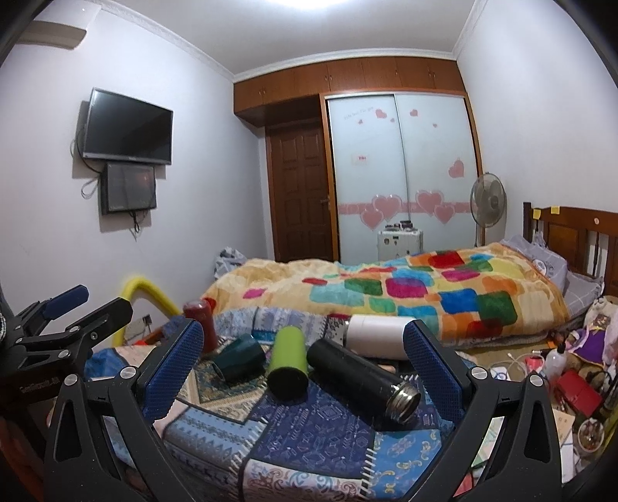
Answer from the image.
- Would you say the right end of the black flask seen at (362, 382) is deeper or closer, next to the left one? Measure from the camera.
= closer
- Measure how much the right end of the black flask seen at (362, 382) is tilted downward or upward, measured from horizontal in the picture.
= downward by 33 deg
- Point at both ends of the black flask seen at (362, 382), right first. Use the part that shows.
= (415, 414) and (310, 346)
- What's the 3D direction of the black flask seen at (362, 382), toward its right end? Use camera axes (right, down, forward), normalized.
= (0.55, 0.10, -0.83)
